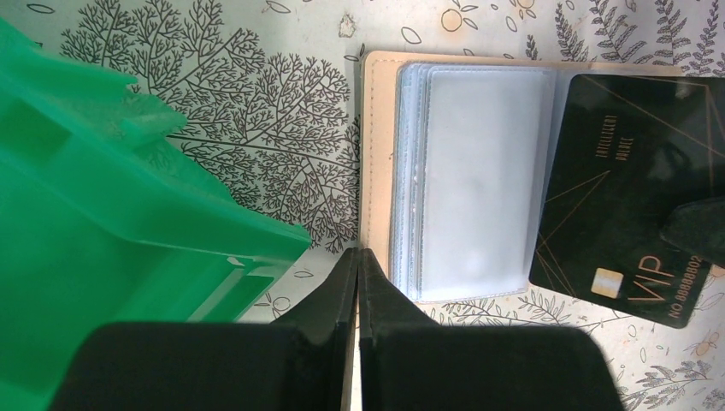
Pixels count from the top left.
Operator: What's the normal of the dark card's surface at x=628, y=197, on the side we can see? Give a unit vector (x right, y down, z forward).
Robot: [-0.61, 0.17, -0.77]
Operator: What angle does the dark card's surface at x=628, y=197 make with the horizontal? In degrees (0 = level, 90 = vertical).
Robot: 54°.
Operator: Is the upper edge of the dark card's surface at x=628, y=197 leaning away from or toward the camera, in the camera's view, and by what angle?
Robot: Toward by 9°.
